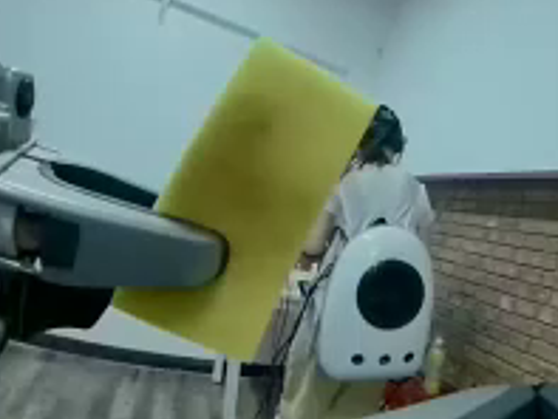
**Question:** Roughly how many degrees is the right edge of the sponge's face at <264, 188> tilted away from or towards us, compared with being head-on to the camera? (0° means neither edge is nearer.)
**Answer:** 0°.

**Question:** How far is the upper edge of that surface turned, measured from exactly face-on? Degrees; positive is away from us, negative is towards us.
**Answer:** 0

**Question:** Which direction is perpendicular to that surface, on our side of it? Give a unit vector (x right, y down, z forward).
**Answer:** x=0.04, y=0.05, z=-1.00

